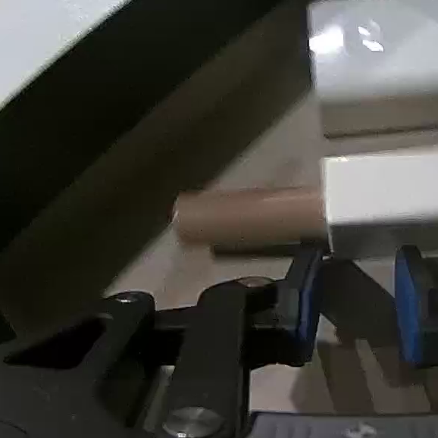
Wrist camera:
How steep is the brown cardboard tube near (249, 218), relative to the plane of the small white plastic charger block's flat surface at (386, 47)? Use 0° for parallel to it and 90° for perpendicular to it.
7°

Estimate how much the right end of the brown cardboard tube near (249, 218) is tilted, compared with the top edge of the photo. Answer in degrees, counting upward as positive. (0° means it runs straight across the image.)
1

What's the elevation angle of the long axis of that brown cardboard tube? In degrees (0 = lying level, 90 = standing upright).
6°

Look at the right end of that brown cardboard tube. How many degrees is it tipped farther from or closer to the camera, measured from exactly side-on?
closer by 17°

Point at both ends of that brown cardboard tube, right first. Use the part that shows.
(325, 216) and (173, 220)

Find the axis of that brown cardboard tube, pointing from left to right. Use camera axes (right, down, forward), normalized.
x=0.94, y=-0.02, z=-0.34

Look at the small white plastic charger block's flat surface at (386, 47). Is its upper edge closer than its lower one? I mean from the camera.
nope

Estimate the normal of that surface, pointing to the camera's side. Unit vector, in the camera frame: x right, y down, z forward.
x=-0.21, y=-0.41, z=-0.89

